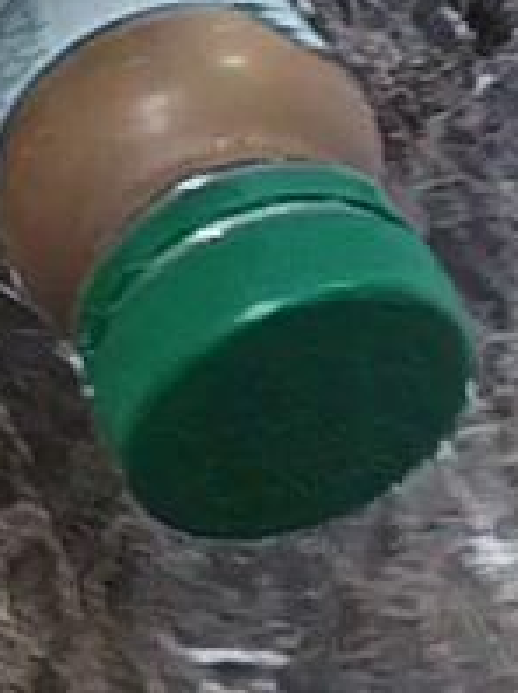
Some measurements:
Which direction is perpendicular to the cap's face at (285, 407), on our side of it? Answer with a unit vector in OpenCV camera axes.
x=0.30, y=0.69, z=-0.66
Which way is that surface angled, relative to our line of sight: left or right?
Right.
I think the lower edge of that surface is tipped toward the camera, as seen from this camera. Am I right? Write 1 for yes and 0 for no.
0
